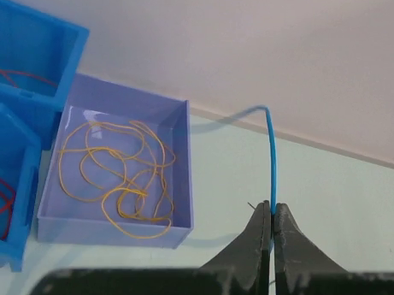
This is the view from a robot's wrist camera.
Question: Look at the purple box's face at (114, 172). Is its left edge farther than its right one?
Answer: no

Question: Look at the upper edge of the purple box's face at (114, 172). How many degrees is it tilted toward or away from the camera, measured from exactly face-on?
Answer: 32° away

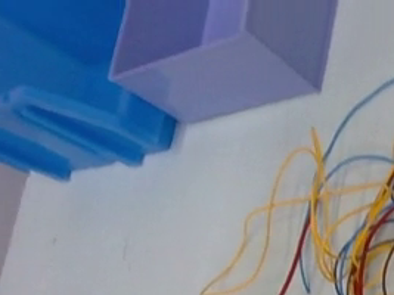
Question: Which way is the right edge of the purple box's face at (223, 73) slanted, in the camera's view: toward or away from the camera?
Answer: toward

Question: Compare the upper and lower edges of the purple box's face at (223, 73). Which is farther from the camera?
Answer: lower

